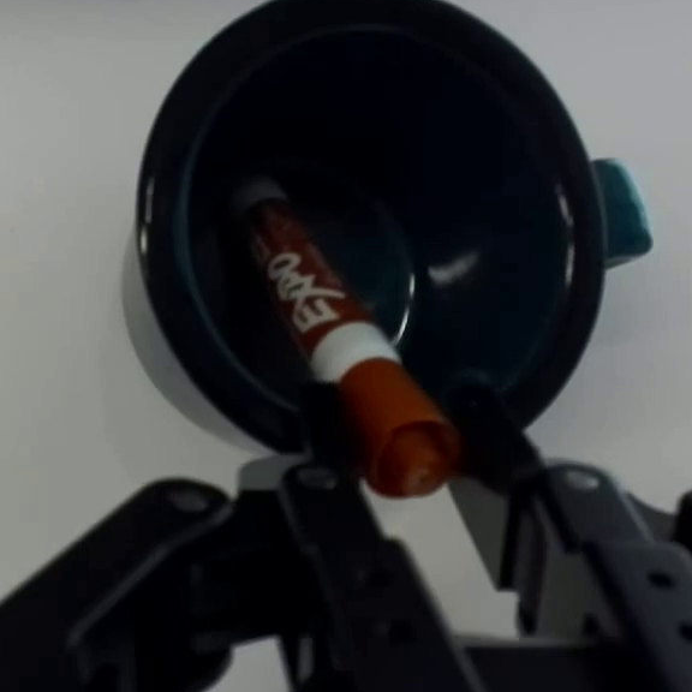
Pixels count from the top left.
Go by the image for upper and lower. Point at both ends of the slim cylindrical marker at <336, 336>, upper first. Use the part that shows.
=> <243, 183> and <431, 491>
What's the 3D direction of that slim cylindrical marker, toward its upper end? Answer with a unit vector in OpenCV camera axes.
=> [-0.35, -0.57, 0.75]
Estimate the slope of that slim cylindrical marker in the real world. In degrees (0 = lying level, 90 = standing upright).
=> 49°
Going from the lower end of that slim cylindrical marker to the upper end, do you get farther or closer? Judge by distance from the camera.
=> farther
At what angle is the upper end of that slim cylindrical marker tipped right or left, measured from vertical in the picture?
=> 31° left
